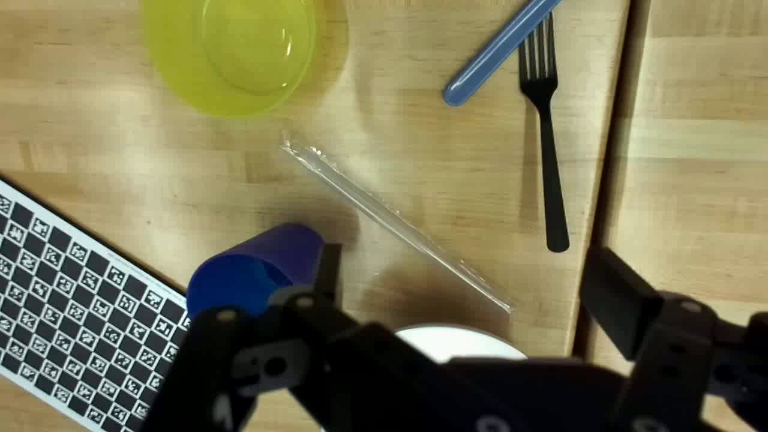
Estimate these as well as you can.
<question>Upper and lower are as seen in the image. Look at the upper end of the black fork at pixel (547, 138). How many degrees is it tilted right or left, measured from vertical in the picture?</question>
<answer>7° left.</answer>
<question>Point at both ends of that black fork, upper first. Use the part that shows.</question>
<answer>(532, 18) and (560, 252)</answer>
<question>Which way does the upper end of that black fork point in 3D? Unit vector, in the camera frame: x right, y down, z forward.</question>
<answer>[-0.10, -0.99, 0.06]</answer>
